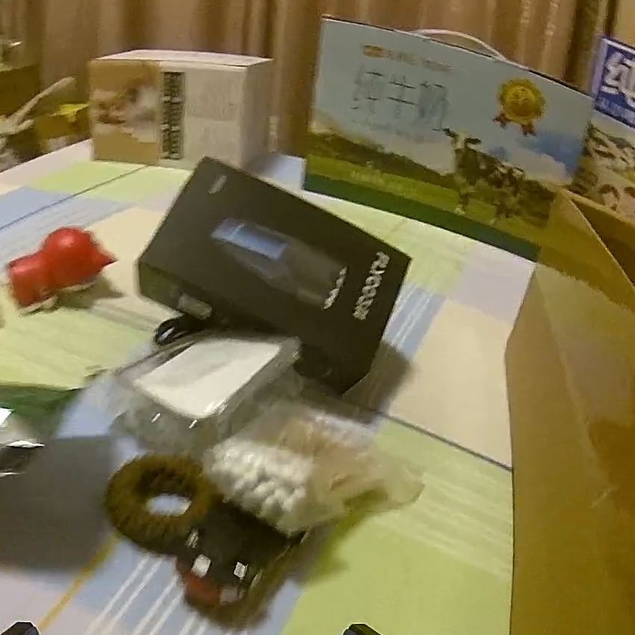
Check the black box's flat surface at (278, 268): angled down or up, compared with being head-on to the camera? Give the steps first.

Normal (right, down, forward): [0.32, -0.37, -0.87]
Result: up

